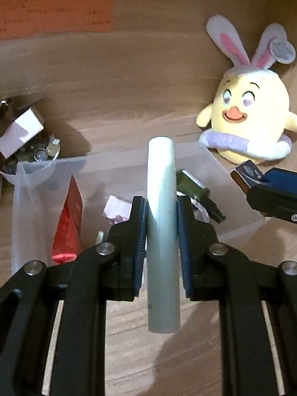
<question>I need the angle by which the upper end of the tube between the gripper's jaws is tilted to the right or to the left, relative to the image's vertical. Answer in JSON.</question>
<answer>{"direction": "left", "degrees": 2}</answer>
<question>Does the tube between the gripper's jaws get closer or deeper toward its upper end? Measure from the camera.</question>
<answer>deeper</answer>
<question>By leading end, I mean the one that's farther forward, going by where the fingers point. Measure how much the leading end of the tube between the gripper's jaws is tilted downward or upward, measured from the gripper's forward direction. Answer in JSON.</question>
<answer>{"direction": "up", "degrees": 42}</answer>
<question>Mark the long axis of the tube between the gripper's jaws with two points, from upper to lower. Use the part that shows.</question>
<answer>159,137 and 166,333</answer>
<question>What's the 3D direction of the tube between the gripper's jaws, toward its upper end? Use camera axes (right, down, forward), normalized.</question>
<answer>[-0.01, -0.94, 0.34]</answer>
